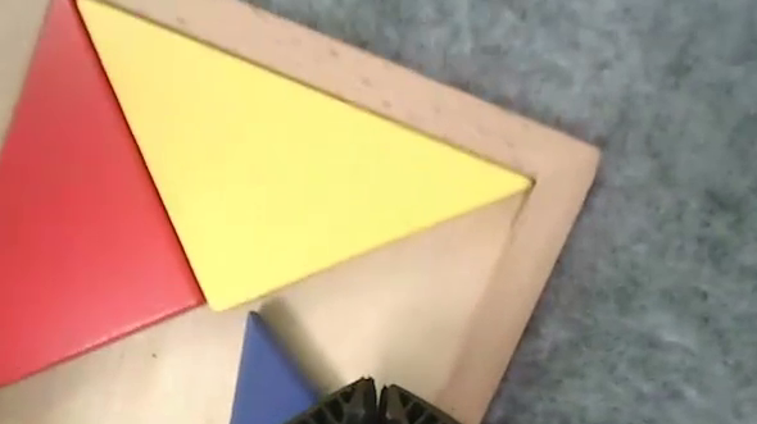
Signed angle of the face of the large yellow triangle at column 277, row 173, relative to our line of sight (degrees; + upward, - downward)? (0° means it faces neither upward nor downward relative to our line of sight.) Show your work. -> Normal (right, down, forward): [-0.14, -0.04, -0.99]
Result: 6
